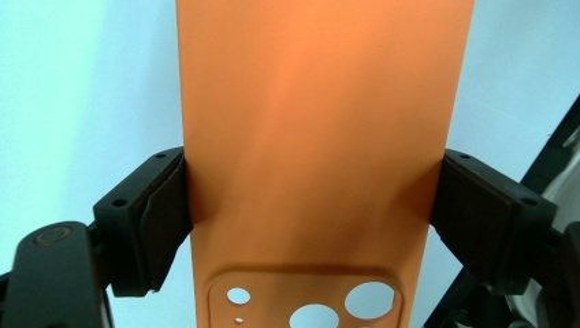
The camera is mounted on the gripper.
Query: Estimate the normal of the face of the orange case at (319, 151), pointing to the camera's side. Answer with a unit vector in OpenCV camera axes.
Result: (0.00, 0.31, -0.95)
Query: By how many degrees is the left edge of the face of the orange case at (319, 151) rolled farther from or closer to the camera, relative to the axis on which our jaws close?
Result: 0 deg
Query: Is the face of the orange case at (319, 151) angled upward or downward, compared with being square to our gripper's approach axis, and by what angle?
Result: 1 deg down
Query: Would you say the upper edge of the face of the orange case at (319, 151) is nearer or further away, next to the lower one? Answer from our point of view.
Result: nearer
